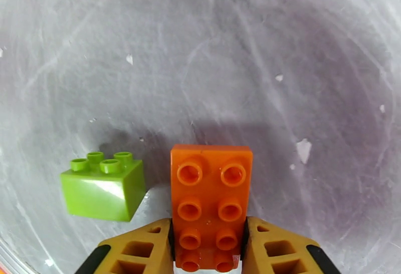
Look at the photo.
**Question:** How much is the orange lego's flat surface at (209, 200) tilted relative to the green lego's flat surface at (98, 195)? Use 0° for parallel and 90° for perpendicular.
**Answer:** 4°

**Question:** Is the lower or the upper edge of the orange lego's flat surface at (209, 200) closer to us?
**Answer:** Upper

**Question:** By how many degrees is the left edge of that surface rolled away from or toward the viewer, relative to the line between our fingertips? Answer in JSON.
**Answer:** {"direction": "none", "degrees": 0}

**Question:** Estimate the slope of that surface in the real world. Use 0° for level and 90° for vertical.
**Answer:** 2°

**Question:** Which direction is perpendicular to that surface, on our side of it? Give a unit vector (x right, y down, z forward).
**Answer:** [-0.03, 0.12, -0.99]

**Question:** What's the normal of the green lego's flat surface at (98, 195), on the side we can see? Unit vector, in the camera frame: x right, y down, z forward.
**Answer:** [0.03, 0.15, -0.99]

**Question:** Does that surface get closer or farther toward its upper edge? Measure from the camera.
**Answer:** Closer

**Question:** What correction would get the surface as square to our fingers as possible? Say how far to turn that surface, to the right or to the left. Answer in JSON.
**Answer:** {"turn": "left", "degrees": 4}

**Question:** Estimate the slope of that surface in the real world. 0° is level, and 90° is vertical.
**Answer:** 1°

